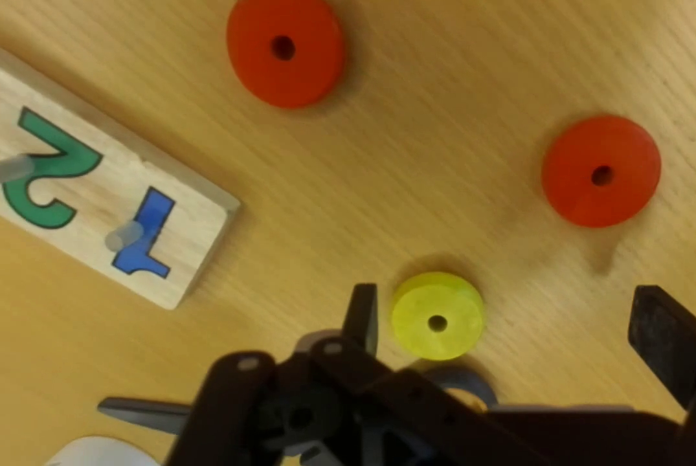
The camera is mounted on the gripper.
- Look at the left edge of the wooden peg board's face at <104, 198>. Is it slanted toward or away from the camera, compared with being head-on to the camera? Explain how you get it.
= Normal (right, down, forward): (-0.19, 0.40, -0.89)
Result: away
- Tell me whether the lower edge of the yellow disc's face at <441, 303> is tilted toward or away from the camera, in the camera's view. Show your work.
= Normal (right, down, forward): (-0.19, 0.35, -0.92)
Result: away
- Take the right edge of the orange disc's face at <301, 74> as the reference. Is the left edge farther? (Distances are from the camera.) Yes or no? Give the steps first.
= Normal (right, down, forward): (-0.21, 0.39, -0.90)
Result: yes
